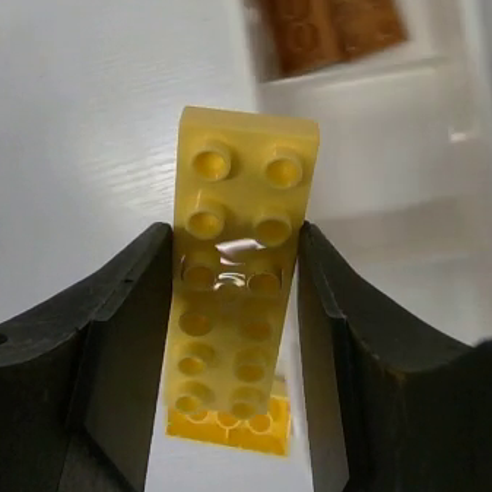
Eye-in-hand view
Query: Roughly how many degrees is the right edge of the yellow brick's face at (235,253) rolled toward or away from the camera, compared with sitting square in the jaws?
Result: 0°
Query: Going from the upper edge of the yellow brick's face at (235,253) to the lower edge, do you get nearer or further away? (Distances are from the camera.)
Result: further away
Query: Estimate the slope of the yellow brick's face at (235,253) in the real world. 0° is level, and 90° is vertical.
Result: 21°
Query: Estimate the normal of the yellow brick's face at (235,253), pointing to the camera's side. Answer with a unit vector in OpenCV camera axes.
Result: (-0.02, 0.48, -0.87)
